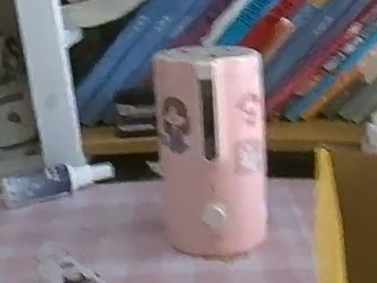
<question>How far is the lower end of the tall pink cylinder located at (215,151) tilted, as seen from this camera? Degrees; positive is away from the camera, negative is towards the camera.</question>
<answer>17</answer>
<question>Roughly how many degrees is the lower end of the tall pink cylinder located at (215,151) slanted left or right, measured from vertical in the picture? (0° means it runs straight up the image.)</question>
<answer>5 degrees right</answer>
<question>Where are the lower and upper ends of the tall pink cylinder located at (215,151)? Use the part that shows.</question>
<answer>(223,257) and (204,46)</answer>
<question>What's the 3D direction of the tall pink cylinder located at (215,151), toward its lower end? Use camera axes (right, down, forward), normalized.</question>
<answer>[0.09, 0.96, 0.27]</answer>
